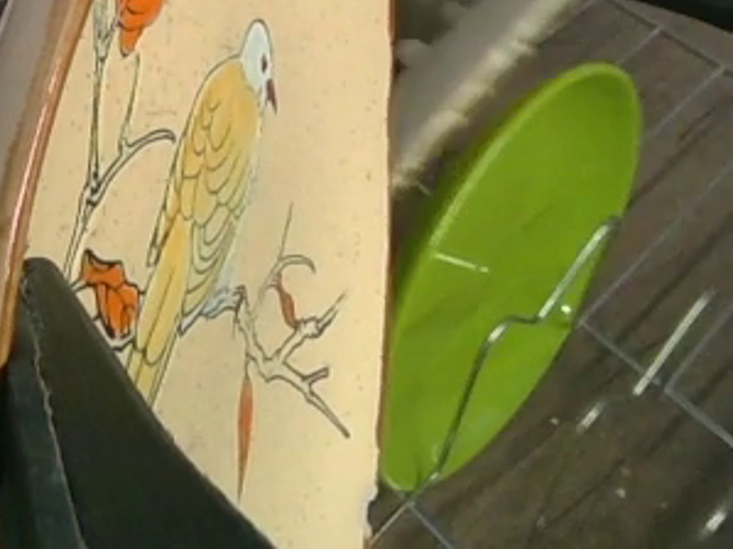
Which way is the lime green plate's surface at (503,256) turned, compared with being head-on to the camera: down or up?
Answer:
down
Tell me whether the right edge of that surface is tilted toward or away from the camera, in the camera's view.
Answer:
away
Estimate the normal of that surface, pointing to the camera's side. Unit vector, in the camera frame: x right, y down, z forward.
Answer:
[0.79, 0.47, -0.41]
